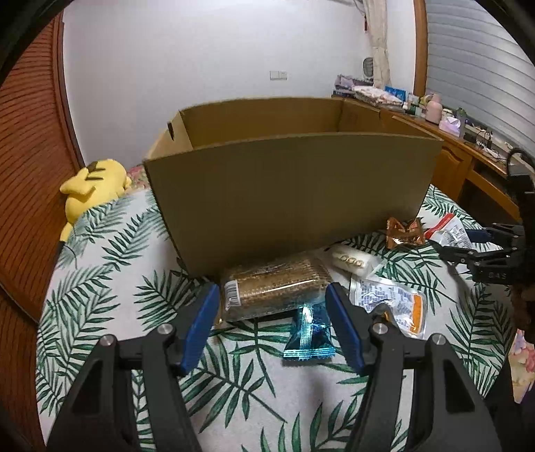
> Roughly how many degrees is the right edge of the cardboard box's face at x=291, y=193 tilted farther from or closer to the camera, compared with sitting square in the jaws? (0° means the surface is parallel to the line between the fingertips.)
18° farther.
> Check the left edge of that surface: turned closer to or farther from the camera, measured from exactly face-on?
Closer.
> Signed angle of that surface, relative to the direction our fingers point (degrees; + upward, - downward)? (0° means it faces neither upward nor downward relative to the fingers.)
-28
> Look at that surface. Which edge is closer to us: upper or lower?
Upper.
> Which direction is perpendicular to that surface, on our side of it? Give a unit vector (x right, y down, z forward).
(0.29, 0.64, -0.71)
